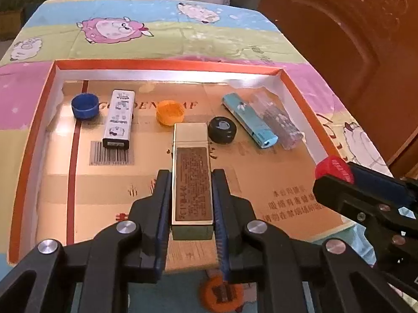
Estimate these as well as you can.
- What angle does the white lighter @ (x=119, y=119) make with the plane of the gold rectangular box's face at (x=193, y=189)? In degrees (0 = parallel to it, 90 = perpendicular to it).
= 3 deg
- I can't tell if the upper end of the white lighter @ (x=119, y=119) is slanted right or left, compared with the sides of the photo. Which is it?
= right
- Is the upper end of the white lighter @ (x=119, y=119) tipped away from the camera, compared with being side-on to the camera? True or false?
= true
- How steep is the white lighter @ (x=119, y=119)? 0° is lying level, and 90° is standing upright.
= 2 deg
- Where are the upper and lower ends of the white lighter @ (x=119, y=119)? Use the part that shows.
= (x=125, y=89) and (x=113, y=150)
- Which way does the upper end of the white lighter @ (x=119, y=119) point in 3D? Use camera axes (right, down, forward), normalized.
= [-0.13, -0.78, 0.62]
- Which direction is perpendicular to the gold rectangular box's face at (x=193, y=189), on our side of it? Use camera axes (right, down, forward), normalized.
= [0.06, -0.59, -0.80]
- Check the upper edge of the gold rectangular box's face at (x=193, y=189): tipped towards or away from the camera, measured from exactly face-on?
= away from the camera
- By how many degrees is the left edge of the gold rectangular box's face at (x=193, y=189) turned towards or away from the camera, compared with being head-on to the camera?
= 1 deg towards the camera
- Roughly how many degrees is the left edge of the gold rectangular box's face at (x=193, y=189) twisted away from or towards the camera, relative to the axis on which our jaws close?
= 0 deg
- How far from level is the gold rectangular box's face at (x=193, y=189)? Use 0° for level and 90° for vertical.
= 10 deg
